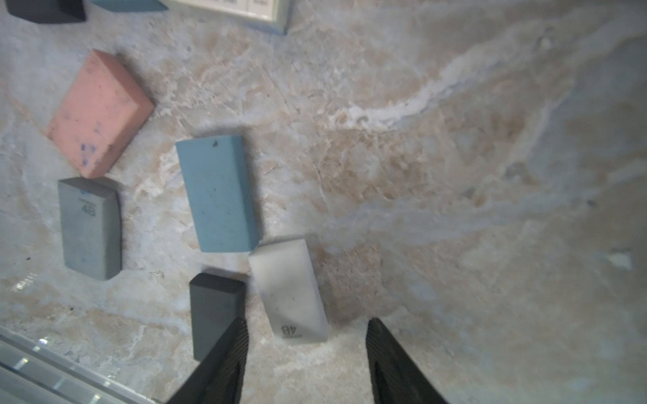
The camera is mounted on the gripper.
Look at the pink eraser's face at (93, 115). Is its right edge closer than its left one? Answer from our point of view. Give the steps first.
Normal (right, down, forward): [-0.11, 0.30, -0.95]
Result: yes
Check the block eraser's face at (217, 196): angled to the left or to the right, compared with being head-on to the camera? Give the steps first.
Normal (right, down, forward): [-0.12, 0.29, -0.95]
Result: to the left
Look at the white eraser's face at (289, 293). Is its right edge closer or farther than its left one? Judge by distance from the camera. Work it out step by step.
Normal (right, down, forward): [-0.09, 0.26, -0.96]
Result: closer
